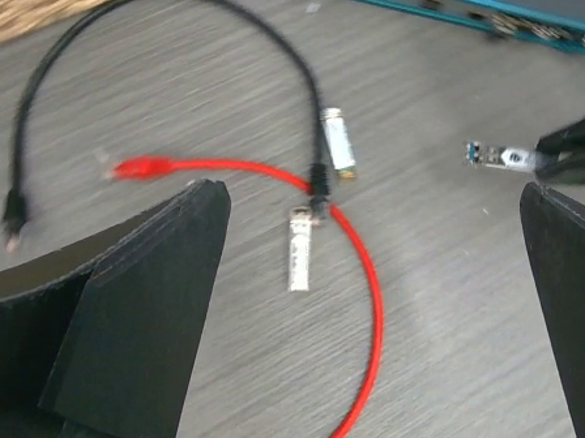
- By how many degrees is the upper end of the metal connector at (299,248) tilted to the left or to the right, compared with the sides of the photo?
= 3° right
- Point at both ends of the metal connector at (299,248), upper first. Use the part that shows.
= (302,207) and (297,291)
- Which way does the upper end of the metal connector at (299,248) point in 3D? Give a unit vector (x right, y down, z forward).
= x=0.04, y=-1.00, z=0.04
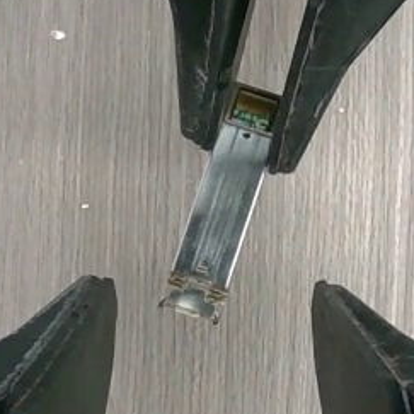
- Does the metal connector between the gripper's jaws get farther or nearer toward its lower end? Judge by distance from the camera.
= Nearer
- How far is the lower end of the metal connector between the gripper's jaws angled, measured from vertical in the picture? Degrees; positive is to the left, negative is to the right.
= 18
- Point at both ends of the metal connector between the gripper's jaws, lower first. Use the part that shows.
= (188,315) and (261,91)
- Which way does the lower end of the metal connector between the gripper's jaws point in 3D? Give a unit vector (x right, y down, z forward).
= x=-0.31, y=0.94, z=-0.13
